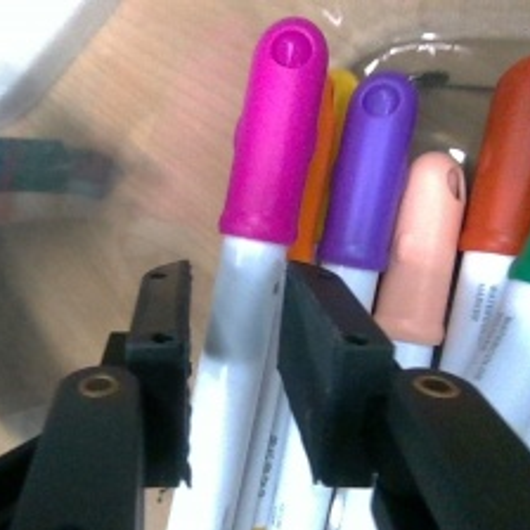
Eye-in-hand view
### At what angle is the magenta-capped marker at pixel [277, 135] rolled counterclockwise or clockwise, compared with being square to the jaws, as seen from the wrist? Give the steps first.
Ends: upper [297, 18]; lower [260, 240]
Axis, lower to upper (right, down, forward): x=0.16, y=-0.99, z=-0.05
Fingers: x=-0.15, y=-0.27, z=0.95
Result: clockwise by 9 degrees

